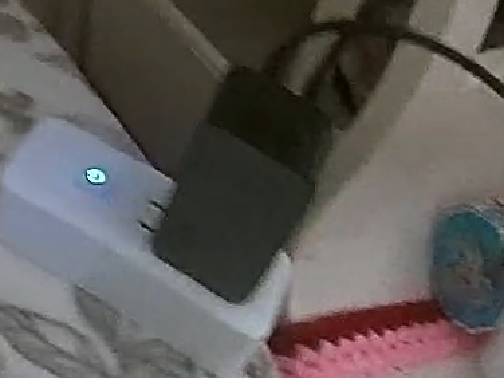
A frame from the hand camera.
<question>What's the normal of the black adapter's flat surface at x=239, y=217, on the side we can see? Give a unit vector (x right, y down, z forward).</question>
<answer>[-0.26, 0.61, -0.75]</answer>
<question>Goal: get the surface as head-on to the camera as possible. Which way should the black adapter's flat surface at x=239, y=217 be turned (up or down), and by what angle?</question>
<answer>turn it 41 degrees up</answer>
